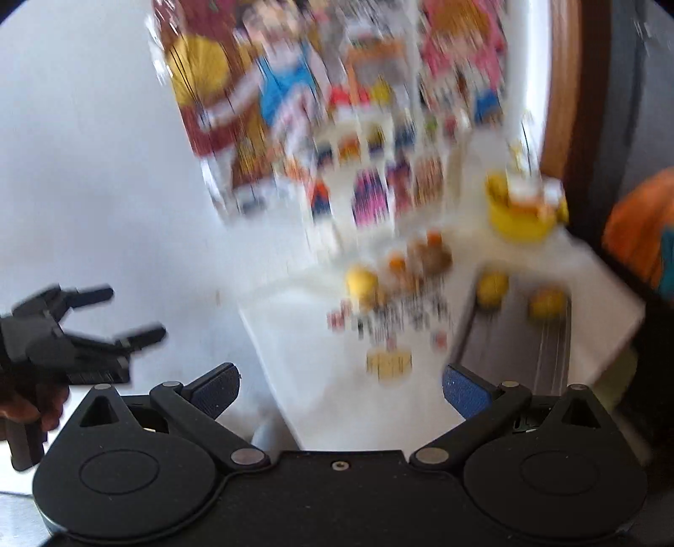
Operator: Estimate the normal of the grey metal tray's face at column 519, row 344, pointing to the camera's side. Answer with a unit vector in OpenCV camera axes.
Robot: x=-0.15, y=-0.72, z=-0.68
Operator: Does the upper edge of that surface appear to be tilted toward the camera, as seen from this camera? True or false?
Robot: false
